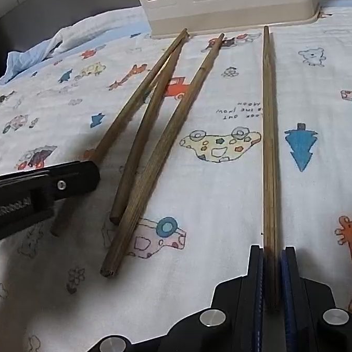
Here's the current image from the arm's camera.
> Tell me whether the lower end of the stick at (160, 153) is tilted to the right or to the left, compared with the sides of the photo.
To the left
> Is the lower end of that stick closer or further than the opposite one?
Closer
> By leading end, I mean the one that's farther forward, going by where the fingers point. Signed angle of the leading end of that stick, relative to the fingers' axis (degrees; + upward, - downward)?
36
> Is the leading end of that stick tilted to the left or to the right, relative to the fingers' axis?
To the right
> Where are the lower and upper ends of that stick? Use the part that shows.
(107, 277) and (225, 35)
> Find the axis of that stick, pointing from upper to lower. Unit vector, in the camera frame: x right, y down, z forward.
(-0.32, 0.76, -0.56)
